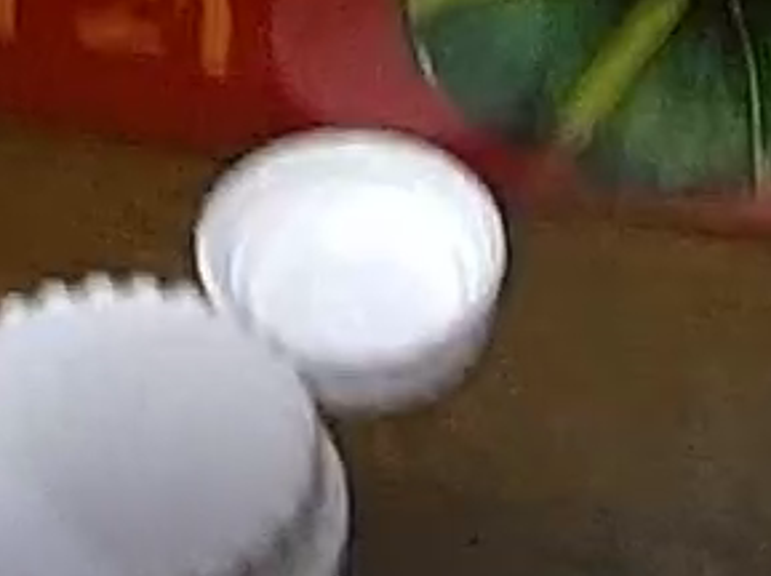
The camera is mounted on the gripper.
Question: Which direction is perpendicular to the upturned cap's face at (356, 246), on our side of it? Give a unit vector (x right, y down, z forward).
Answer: x=-0.03, y=-0.57, z=-0.82

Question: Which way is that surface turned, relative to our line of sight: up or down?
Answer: up

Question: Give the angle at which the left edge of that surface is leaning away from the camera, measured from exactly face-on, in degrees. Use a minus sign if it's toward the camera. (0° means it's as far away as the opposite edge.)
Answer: 3

